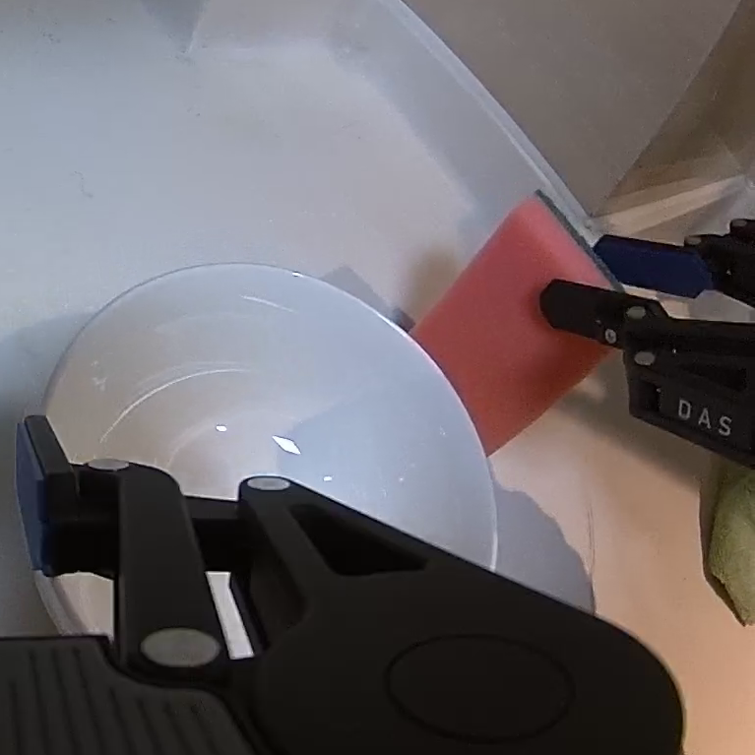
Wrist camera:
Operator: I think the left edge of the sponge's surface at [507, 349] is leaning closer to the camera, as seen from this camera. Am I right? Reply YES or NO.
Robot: NO
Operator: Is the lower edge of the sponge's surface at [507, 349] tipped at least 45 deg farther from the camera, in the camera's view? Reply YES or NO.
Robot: NO
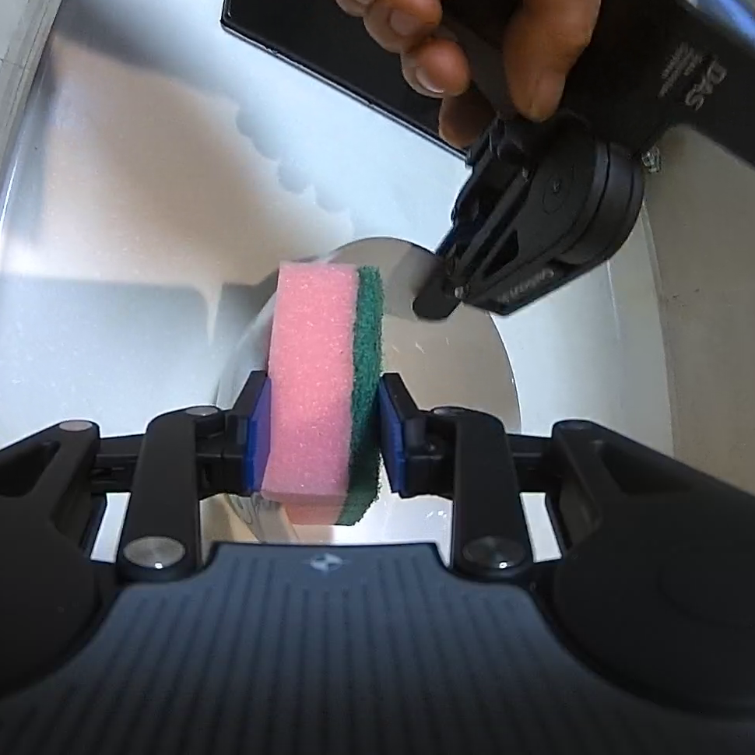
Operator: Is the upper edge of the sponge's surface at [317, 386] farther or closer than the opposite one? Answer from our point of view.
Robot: farther
